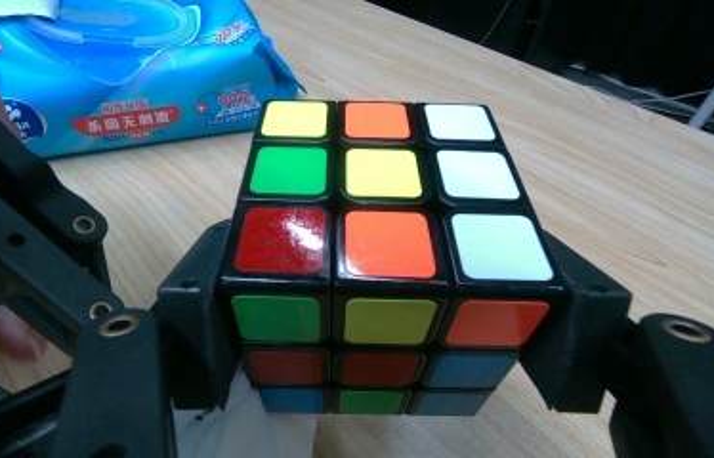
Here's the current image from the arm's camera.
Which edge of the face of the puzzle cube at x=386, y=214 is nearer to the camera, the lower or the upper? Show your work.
Normal (right, down, forward): (0.07, -0.63, -0.78)
Result: The lower edge.
